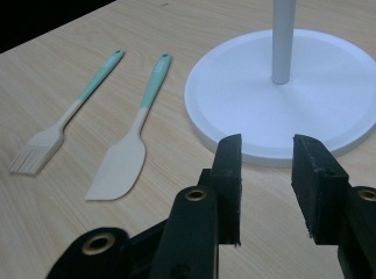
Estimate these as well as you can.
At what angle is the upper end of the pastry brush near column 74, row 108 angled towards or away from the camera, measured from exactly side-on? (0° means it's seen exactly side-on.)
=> Away by 32°
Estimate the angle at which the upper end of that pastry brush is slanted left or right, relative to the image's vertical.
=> Right by 39°
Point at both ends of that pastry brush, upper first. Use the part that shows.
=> column 122, row 50 and column 19, row 176
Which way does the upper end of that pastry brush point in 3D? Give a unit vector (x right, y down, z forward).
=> [0.28, -0.77, 0.57]
